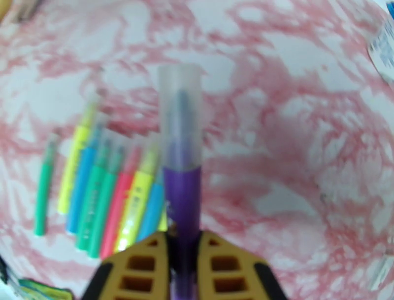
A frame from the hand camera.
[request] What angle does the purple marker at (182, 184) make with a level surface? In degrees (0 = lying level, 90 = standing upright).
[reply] 17°
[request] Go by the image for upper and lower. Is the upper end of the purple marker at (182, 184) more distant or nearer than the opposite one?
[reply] Nearer
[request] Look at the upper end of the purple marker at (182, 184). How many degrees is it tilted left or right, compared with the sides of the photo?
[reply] 1° left
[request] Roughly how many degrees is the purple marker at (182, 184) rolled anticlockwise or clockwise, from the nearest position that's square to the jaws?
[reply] 0°
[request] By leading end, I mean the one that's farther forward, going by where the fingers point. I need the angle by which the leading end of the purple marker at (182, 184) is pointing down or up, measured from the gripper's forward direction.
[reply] 73° up
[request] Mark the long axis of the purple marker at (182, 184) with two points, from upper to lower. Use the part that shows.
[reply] (180, 64) and (186, 299)
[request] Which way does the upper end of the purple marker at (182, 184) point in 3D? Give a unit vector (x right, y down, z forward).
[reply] [-0.01, -0.98, -0.21]
